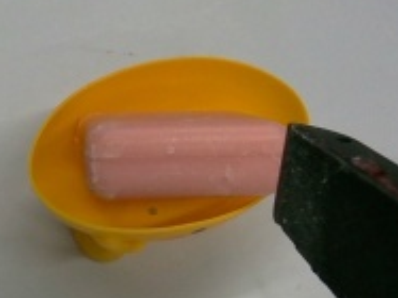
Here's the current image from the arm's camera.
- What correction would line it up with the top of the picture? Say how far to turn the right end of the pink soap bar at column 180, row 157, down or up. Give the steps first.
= Ends: right column 284, row 158; left column 85, row 156
Result: 0°.
